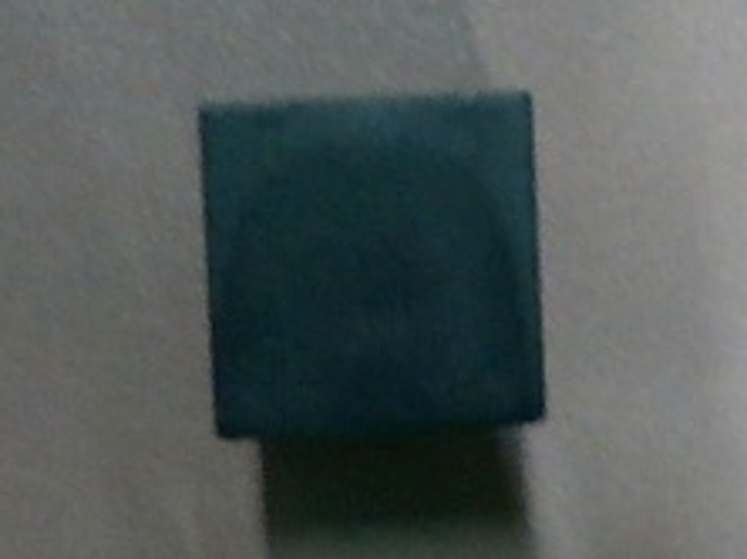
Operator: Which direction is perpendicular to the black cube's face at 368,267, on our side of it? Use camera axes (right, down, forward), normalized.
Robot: (-0.03, -0.04, -1.00)
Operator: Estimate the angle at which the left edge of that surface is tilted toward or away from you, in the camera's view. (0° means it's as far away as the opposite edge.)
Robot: 2° away from me.
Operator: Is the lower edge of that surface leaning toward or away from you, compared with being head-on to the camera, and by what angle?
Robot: 3° toward me.
